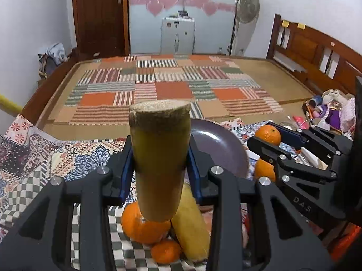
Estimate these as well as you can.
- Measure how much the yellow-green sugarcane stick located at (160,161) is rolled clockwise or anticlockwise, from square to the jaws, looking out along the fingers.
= 0°
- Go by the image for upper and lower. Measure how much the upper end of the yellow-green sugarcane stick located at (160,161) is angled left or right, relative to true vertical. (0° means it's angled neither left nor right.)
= 1° left
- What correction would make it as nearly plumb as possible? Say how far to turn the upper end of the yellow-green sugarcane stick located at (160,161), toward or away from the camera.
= turn it 17° toward the camera
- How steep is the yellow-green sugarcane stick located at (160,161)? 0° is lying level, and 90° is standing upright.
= 73°
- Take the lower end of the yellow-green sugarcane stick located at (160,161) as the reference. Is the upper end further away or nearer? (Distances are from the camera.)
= nearer
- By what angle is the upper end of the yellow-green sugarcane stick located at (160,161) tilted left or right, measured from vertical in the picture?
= 1° right
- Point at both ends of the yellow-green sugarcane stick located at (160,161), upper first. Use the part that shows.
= (161,99) and (159,221)
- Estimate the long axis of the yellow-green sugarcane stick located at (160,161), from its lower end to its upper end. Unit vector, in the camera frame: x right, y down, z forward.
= (0.06, -0.86, -0.50)
